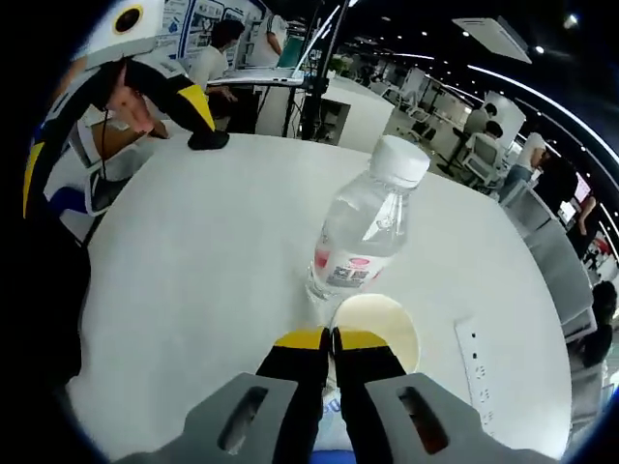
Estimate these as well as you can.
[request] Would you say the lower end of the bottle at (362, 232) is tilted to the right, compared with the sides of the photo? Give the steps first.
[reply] Ends: lower (310, 320); upper (410, 142)
Result: no
